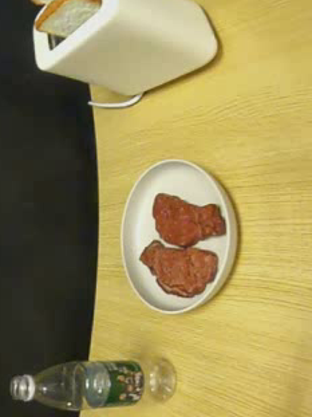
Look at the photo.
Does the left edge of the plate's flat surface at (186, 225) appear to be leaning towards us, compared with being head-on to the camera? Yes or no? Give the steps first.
Normal (right, down, forward): [-0.72, -0.13, -0.68]
Result: no
